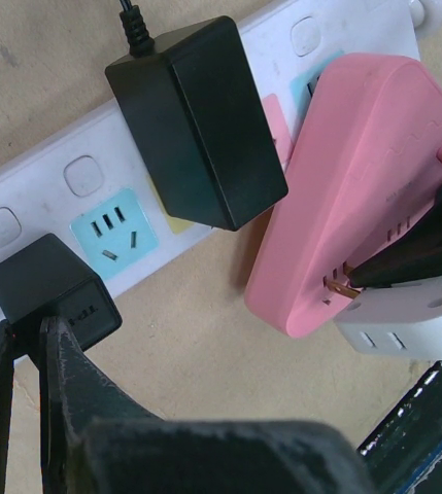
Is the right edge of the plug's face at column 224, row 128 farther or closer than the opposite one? farther
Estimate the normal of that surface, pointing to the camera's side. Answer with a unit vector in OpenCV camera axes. [0.58, 0.23, -0.78]
